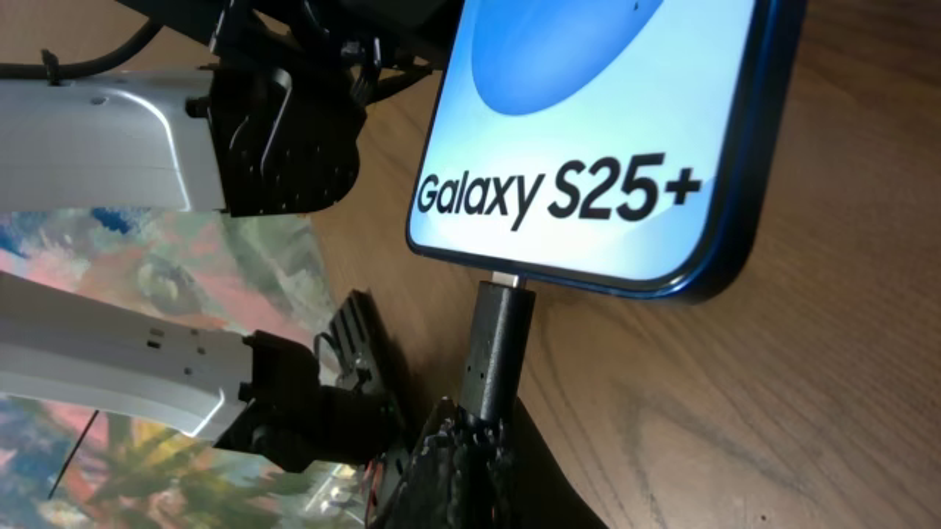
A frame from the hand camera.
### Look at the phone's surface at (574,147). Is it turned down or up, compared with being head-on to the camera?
Up.

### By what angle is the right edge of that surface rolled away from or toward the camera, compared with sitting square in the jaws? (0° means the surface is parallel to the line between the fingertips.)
Toward the camera by 50 deg.

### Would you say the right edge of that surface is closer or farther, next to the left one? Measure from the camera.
Closer.

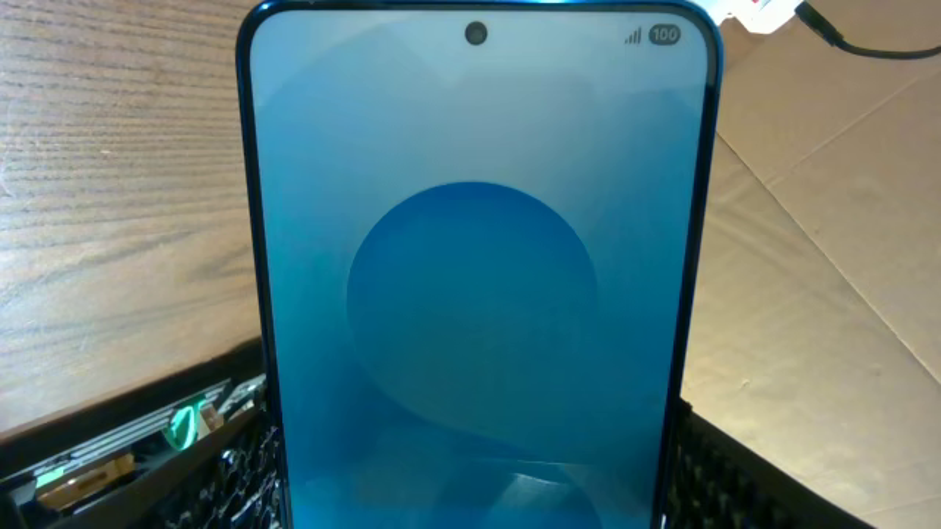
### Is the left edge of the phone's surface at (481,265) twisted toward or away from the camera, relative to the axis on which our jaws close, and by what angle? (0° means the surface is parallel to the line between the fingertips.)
Away from the camera by 1 deg.

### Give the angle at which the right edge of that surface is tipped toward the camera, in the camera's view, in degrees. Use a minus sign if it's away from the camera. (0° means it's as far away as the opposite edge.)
0

